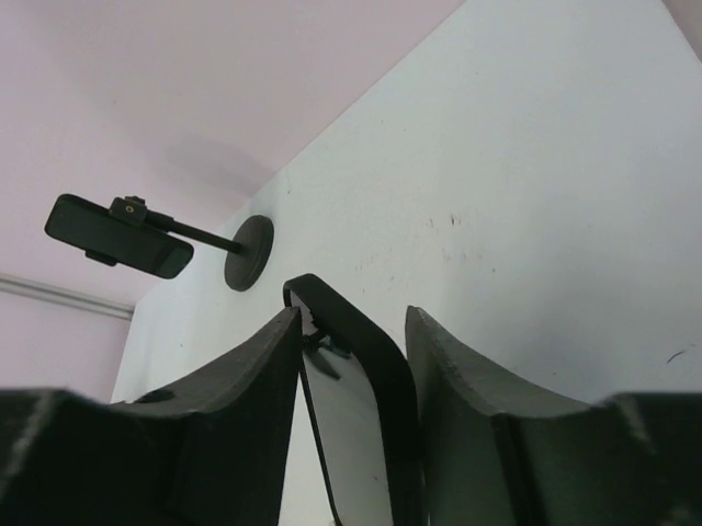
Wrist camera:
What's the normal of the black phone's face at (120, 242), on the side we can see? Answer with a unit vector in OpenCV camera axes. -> x=0.09, y=0.77, z=-0.63
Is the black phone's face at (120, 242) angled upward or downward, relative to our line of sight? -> down
